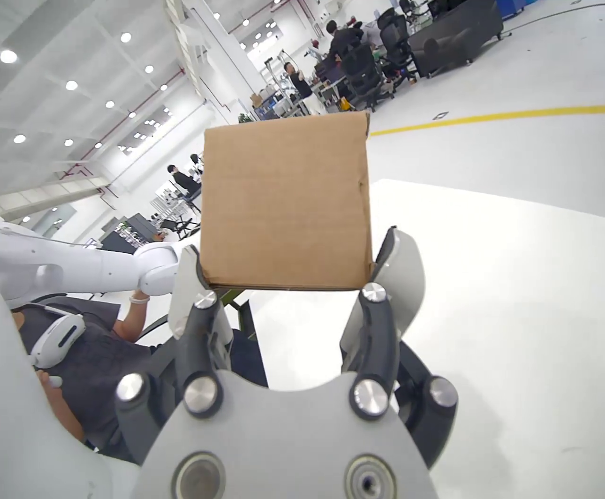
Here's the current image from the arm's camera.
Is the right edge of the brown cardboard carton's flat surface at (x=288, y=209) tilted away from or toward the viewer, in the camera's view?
Toward the viewer
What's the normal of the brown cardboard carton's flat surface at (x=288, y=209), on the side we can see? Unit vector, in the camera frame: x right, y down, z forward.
(-0.08, -0.04, -1.00)
